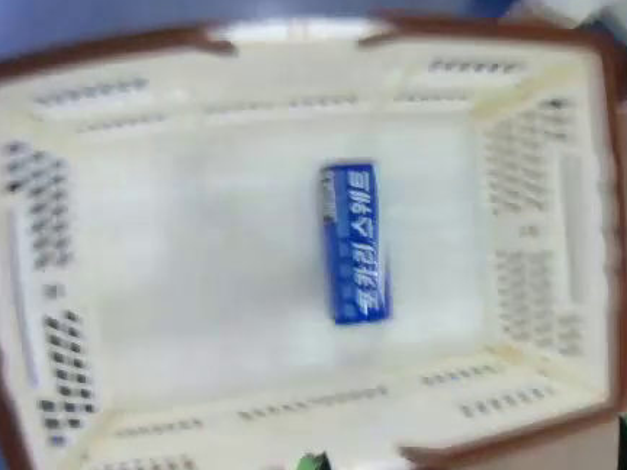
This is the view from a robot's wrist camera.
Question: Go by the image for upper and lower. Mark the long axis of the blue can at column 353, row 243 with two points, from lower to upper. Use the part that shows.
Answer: column 361, row 324 and column 345, row 161

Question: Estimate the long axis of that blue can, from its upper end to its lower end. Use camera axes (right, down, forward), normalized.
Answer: [0.10, 0.99, -0.01]

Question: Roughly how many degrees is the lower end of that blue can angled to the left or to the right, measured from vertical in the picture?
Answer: 6 degrees right

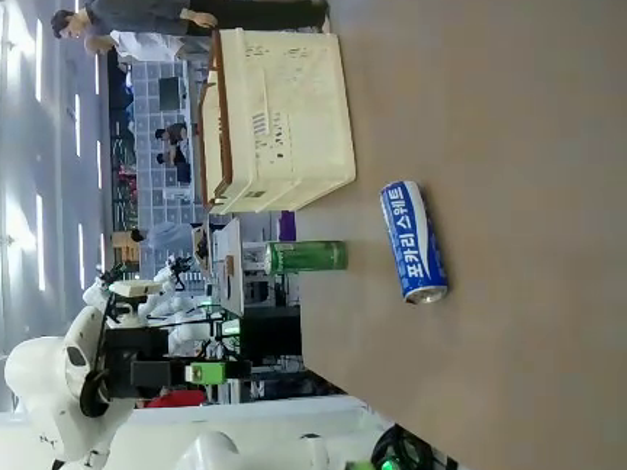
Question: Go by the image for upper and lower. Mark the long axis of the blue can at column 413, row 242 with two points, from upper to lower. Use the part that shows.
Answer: column 394, row 182 and column 429, row 302

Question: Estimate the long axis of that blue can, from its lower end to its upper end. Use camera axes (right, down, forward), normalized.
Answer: [-0.20, -0.90, 0.39]

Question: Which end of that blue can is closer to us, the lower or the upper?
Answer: Lower

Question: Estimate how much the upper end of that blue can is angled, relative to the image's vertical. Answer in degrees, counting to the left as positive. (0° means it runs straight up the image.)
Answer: 16

